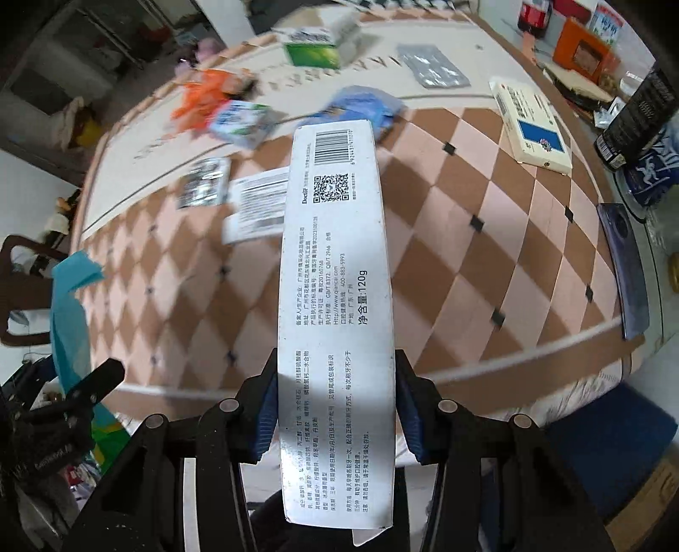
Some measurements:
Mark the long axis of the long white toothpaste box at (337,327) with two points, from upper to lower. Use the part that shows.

(332,120) and (342,531)

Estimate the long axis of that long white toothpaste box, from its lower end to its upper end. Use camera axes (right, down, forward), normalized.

x=-0.03, y=-0.95, z=0.31

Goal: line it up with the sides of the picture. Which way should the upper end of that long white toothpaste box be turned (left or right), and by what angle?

turn it 1 degree right

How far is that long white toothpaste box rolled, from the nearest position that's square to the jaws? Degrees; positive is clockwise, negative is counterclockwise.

-2

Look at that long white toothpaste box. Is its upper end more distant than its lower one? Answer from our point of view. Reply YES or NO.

YES

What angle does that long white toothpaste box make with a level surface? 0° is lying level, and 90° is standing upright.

7 degrees

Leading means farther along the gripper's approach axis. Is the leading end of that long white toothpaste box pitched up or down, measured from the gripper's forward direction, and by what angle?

60 degrees up

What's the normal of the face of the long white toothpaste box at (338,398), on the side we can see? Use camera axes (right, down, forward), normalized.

x=-0.14, y=-0.33, z=-0.93

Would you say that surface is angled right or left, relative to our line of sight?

left

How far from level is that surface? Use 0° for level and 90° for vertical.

10 degrees

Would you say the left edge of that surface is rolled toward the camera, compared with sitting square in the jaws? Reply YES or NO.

NO

